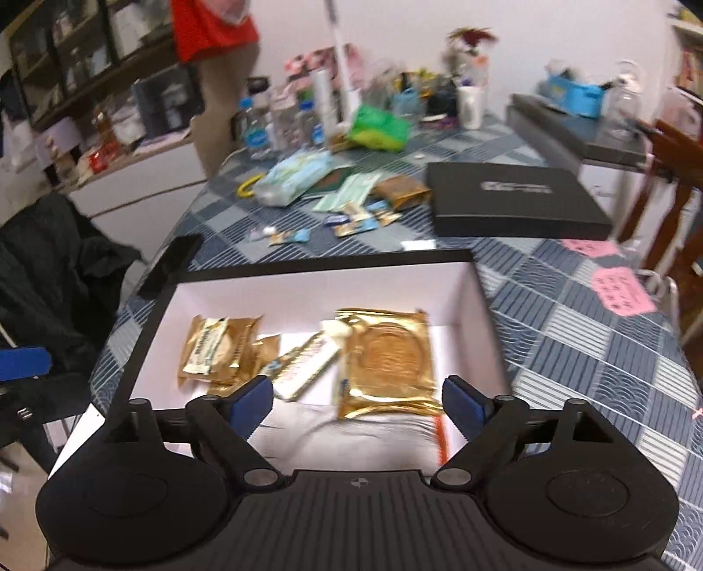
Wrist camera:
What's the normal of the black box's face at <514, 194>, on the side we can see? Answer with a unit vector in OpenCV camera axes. [-0.13, -0.70, -0.71]
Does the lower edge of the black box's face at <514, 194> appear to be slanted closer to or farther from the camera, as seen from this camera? Closer.
